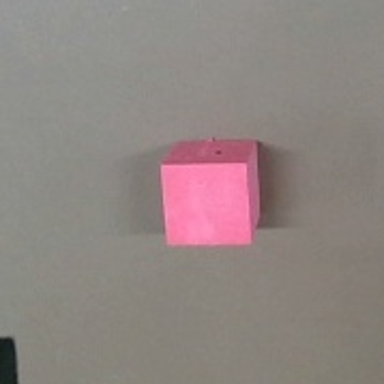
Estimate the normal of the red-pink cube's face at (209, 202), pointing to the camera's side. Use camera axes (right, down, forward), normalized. x=-0.21, y=0.32, z=-0.92
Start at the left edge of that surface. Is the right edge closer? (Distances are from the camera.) Yep.
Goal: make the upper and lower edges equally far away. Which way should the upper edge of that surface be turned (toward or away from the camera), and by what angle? Turn it 20° away from the camera.
